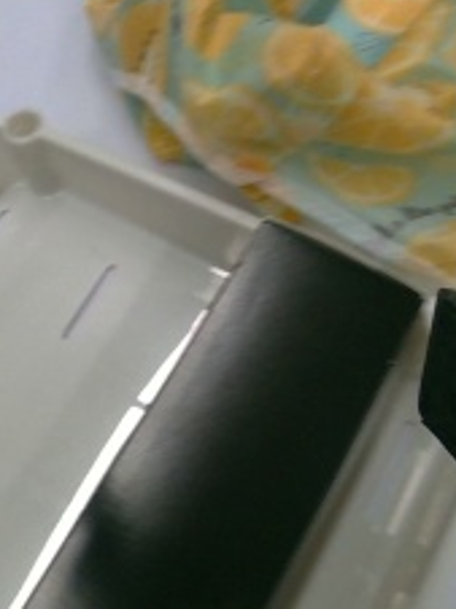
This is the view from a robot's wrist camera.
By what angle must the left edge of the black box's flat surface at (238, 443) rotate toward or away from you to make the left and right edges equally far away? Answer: Turn it away from me by 2°
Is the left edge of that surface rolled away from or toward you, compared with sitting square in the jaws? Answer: Away
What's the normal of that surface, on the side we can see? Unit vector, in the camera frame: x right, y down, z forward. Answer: (0.02, -0.35, -0.94)
